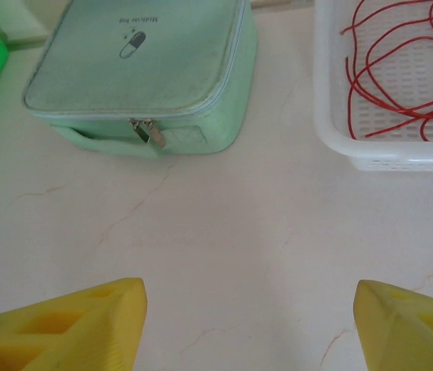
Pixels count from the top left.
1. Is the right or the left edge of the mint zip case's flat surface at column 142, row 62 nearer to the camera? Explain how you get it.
Normal (right, down, forward): [-0.30, -0.39, -0.87]
Result: right
